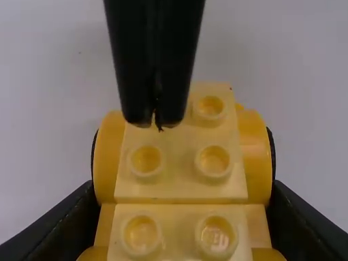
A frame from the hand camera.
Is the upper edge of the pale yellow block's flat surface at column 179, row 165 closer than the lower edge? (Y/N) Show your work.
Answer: Normal (right, down, forward): (0.01, -0.50, -0.87)
Result: N
